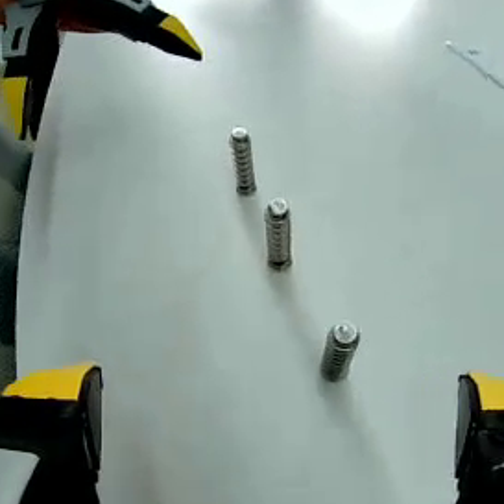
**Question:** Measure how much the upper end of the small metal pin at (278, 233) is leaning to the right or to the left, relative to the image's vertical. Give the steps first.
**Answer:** Ends: upper (276, 198); lower (280, 268)
Result: To the left by 3 degrees

